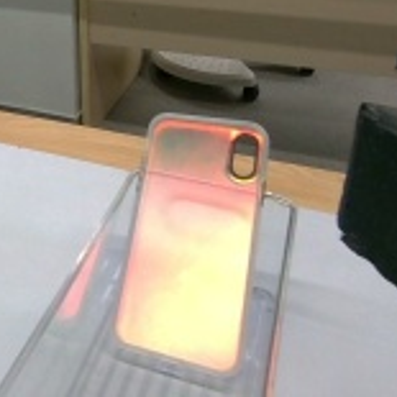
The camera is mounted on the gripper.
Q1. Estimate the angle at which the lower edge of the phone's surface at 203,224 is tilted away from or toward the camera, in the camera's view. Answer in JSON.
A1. {"direction": "toward", "degrees": 15}

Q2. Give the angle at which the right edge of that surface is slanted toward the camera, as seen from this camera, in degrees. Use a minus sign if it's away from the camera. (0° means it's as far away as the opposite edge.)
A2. 1

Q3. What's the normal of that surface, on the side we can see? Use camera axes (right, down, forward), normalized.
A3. x=-0.03, y=-0.31, z=-0.95

